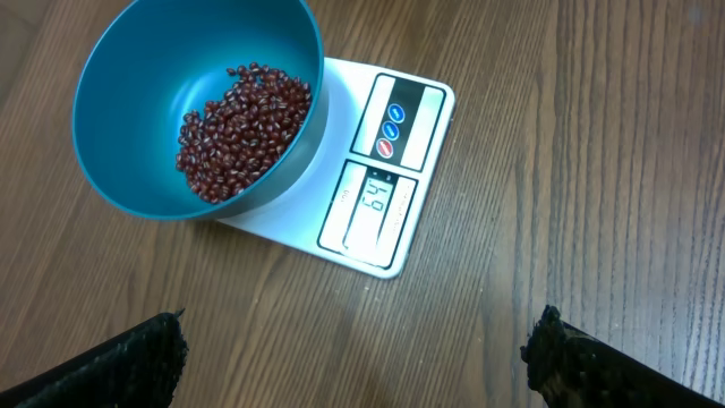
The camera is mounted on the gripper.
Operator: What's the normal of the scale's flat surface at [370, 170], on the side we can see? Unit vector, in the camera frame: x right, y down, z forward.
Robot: x=-0.12, y=-0.21, z=-0.97
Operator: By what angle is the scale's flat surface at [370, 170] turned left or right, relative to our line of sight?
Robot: 6° left
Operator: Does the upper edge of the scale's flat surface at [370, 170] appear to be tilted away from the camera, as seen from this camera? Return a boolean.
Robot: true
